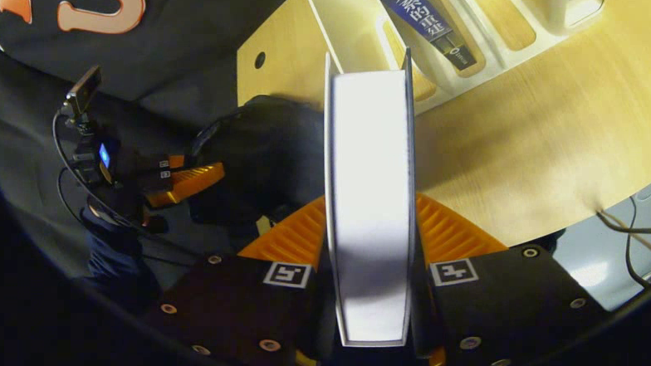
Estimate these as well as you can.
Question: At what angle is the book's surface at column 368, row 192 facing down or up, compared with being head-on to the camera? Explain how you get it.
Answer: Normal (right, down, forward): x=-0.26, y=0.11, z=-0.96
Result: 9 degrees down.

